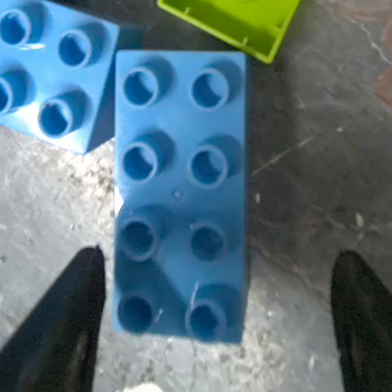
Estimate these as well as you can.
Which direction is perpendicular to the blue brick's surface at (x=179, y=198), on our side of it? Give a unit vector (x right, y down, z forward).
[-0.17, 0.34, -0.93]
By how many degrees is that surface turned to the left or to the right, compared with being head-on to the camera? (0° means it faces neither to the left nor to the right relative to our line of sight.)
Left by 13 deg
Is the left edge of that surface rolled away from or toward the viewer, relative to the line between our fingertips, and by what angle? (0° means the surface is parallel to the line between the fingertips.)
Away by 7 deg
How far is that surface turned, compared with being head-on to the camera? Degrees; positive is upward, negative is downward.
-20
